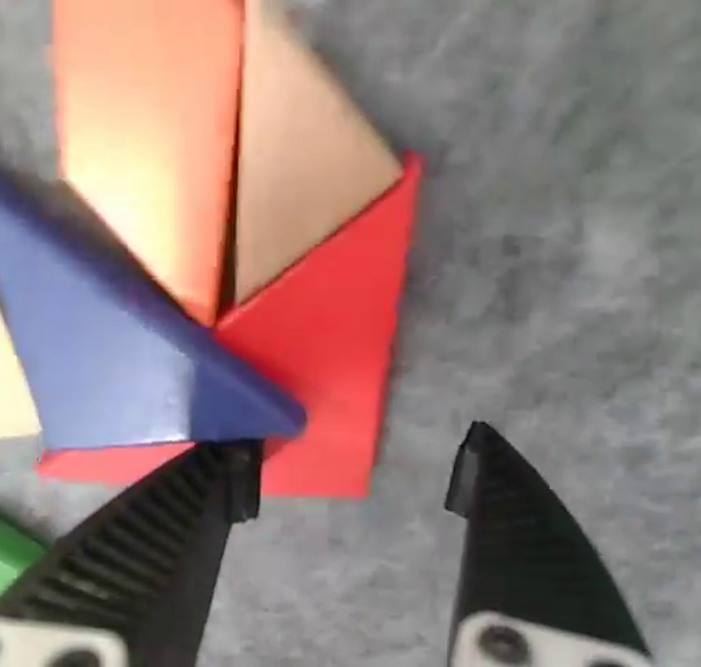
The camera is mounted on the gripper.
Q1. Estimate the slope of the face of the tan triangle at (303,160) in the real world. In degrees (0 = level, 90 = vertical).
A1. 2 degrees

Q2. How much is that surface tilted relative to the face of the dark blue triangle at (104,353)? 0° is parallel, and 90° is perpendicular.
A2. 7 degrees

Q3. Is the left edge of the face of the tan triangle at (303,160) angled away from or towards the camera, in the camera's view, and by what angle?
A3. towards the camera by 1 degree

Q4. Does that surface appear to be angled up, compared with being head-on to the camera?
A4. no

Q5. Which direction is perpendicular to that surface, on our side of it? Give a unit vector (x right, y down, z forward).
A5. [0.08, 0.53, -0.84]

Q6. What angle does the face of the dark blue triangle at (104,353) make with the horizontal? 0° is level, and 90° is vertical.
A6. 5 degrees

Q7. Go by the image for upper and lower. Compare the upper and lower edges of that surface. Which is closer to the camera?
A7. the upper edge

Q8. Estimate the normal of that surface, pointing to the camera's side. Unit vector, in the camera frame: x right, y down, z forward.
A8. [-0.03, 0.51, -0.86]

